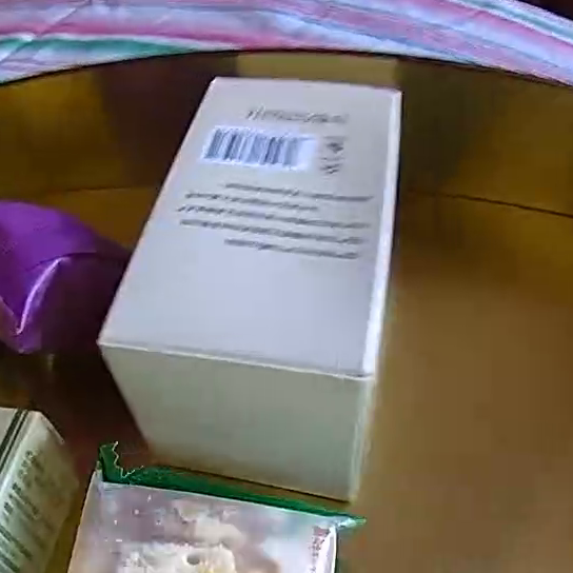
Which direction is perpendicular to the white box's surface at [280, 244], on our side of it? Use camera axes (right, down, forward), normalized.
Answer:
x=-0.03, y=-0.67, z=-0.75
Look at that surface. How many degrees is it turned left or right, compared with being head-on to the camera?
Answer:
Left by 3 degrees
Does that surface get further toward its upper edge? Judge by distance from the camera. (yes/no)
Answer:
Yes
